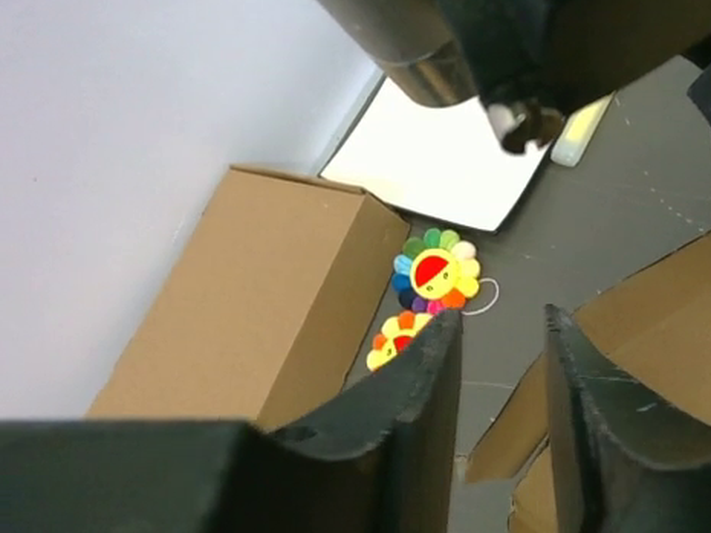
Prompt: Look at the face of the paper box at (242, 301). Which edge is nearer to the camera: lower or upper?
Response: Lower

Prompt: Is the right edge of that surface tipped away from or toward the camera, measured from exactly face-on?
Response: Toward

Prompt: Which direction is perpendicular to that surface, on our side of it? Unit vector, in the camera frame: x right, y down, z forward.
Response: (-0.59, -0.39, -0.71)

